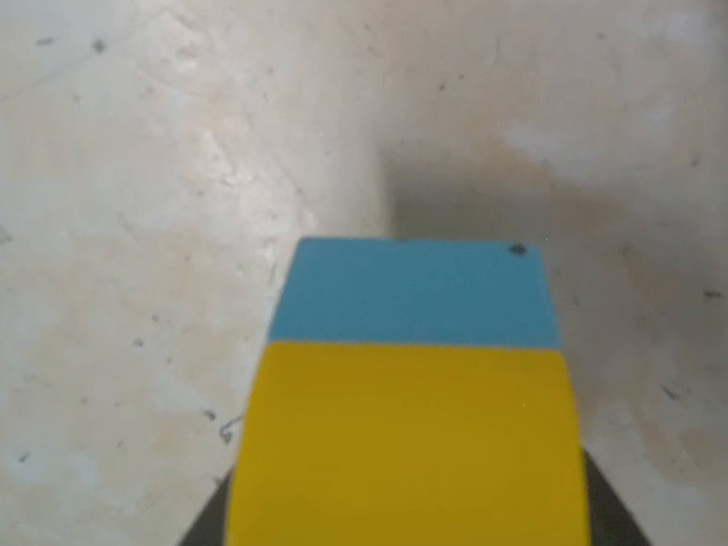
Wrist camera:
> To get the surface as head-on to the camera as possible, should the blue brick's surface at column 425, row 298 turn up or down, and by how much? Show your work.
Normal (right, down, forward): (-0.03, -0.72, -0.70)
Result: turn it down by 44 deg
